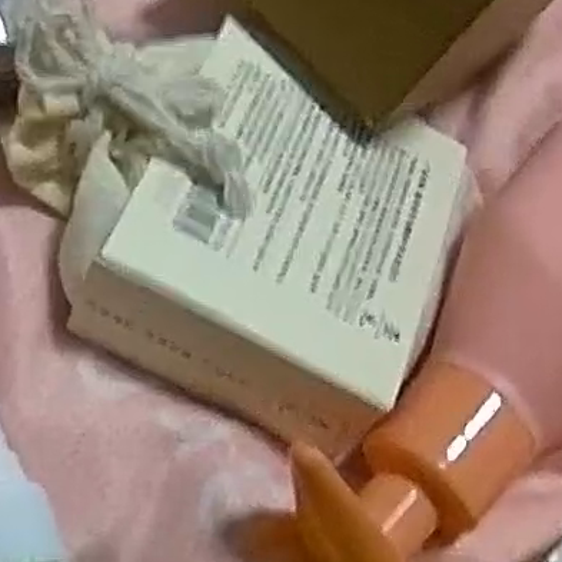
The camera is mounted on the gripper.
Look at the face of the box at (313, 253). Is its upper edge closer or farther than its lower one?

Farther.

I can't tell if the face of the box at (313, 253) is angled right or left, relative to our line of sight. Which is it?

Right.

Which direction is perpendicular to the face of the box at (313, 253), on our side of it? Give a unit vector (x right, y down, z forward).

(0.38, -0.46, -0.80)

